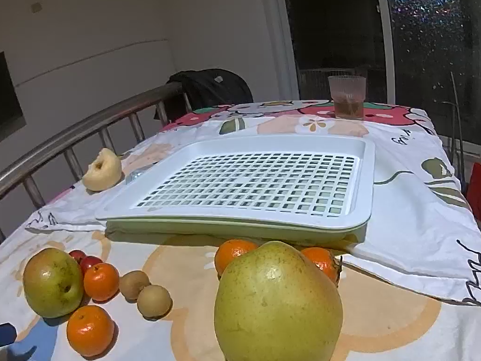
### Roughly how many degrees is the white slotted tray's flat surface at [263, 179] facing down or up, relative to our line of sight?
66° up.

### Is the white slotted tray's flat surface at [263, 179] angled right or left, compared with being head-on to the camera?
Left.

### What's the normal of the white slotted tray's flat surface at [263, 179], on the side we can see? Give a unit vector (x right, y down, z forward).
x=-0.19, y=-0.90, z=-0.39

